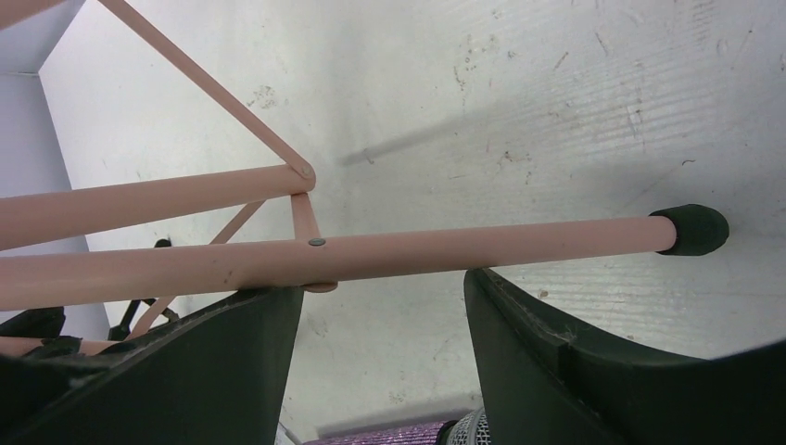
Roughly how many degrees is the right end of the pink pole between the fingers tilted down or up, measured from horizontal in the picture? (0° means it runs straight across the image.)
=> 5° up.
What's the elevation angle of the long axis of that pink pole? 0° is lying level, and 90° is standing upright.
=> 55°.
